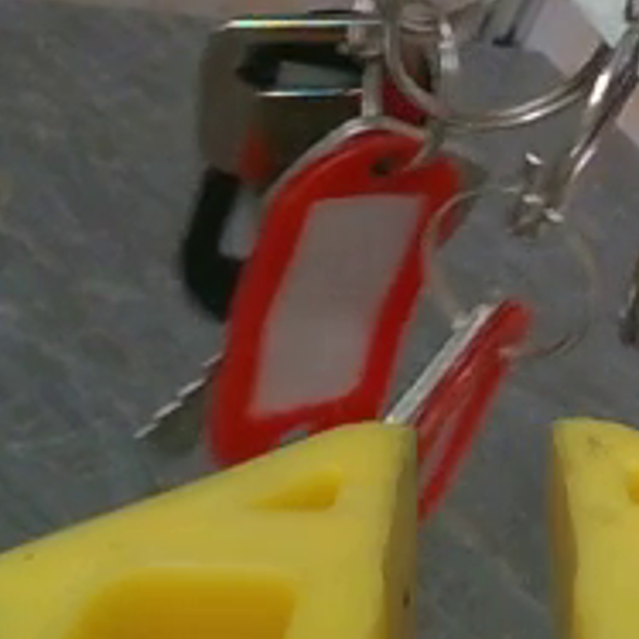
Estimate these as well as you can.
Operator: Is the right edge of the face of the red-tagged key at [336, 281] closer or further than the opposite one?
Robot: further
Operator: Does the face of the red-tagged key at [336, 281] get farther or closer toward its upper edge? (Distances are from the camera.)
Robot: closer
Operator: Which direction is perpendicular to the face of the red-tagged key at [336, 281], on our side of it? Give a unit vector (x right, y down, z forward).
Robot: (0.34, 0.61, -0.72)
